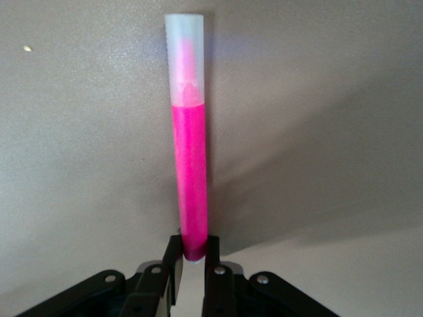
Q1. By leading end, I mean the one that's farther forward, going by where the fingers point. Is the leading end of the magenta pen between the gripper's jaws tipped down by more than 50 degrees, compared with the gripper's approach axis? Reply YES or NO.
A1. YES

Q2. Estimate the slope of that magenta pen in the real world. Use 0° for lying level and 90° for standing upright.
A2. 3 degrees.

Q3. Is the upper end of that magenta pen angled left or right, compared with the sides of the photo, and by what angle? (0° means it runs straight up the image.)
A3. Left by 3 degrees.

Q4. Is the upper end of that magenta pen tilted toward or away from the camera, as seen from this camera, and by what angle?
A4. Toward by 25 degrees.

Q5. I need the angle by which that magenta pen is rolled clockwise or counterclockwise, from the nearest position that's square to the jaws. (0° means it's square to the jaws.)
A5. 0 degrees.

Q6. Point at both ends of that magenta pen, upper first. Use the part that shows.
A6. [183, 14] and [196, 260]

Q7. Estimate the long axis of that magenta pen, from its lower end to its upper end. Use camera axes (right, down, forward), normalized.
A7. [-0.02, -0.91, -0.40]

